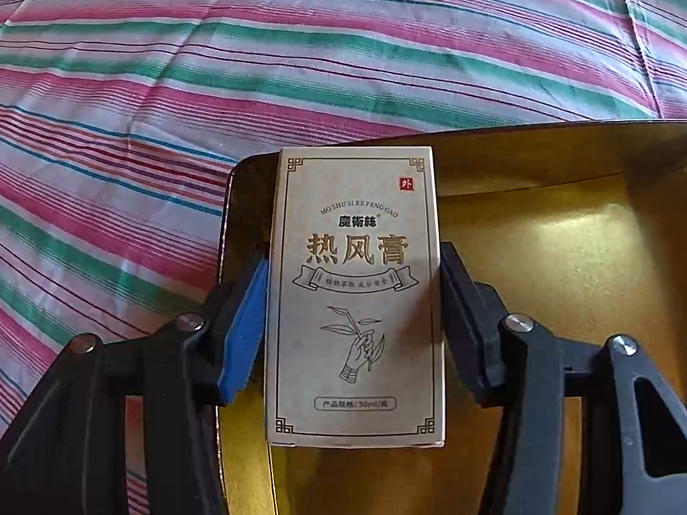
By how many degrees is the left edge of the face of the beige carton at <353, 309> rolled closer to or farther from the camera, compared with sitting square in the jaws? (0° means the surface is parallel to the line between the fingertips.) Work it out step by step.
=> Normal (right, down, forward): [-0.10, -0.22, -0.97]
Line between the fingertips: [1.00, 0.01, -0.01]
Result: farther by 5°
